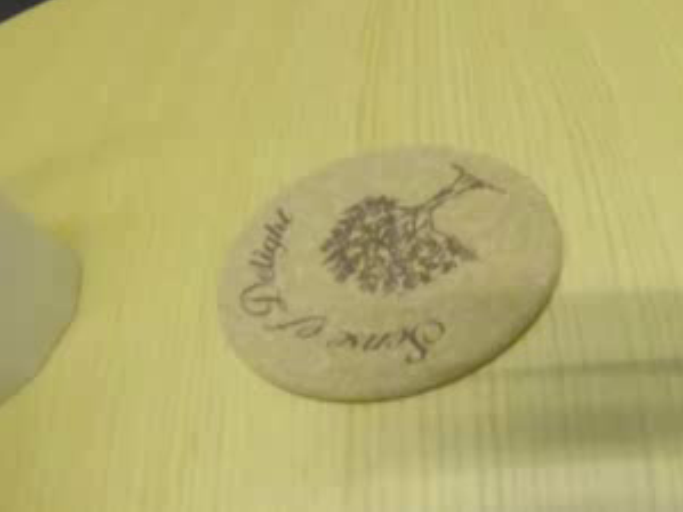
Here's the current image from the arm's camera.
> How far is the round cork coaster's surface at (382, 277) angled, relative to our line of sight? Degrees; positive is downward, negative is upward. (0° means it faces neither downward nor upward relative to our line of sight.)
-42
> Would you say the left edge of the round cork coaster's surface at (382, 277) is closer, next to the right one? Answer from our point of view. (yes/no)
No.
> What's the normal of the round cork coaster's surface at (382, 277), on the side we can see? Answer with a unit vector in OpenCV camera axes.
x=-0.28, y=-0.67, z=-0.69
